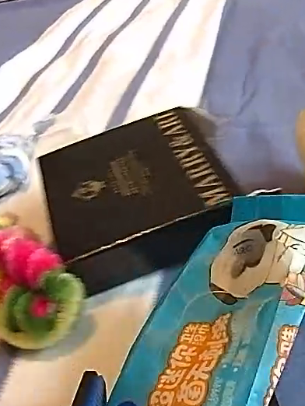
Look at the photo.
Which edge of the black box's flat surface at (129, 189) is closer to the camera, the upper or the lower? the lower edge
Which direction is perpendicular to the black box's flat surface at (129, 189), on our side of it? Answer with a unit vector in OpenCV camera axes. [-0.21, -0.72, -0.66]
